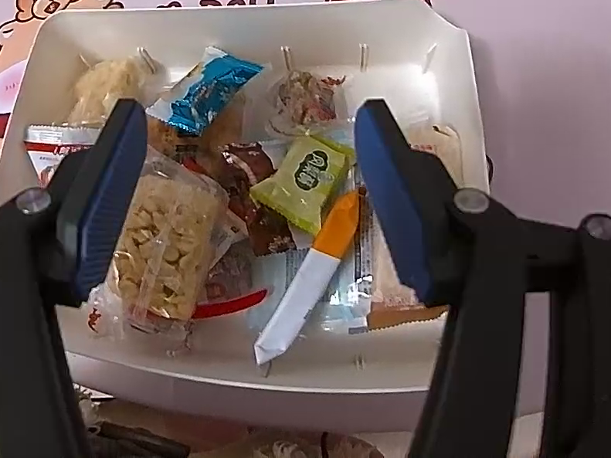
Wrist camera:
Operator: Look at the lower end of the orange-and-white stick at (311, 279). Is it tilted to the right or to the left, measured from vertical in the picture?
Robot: to the left
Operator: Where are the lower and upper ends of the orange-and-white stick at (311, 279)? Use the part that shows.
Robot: (258, 365) and (359, 190)
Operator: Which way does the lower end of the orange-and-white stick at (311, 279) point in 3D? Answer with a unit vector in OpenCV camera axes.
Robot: (-0.45, 0.89, 0.06)
